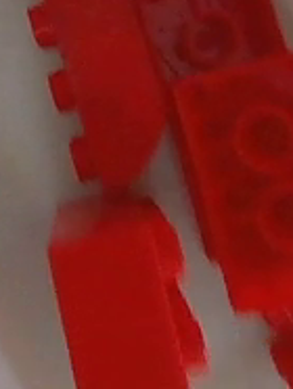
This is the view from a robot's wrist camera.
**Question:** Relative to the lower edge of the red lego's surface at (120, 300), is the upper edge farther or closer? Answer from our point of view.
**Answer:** closer

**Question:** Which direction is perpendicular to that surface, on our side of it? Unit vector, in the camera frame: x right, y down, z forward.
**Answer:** x=0.06, y=0.08, z=-0.99

